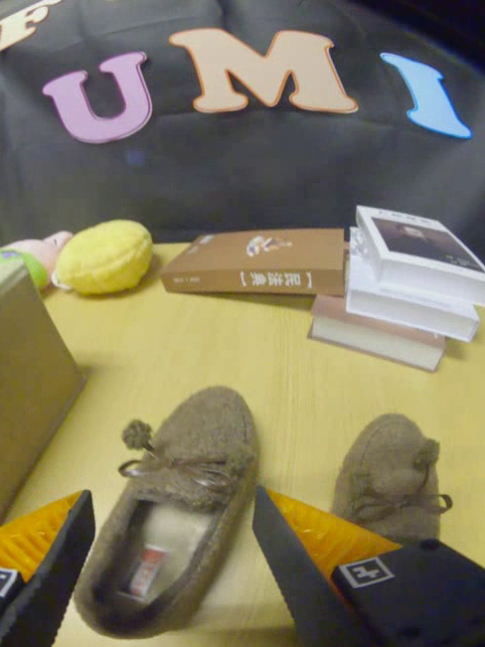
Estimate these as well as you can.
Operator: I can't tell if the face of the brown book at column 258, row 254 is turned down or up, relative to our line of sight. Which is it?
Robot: up
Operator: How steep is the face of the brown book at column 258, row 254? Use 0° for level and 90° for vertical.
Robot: 8°
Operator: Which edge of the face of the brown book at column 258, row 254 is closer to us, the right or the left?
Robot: right
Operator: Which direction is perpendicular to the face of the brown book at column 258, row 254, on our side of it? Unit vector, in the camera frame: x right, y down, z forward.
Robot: [-0.19, -0.80, -0.57]
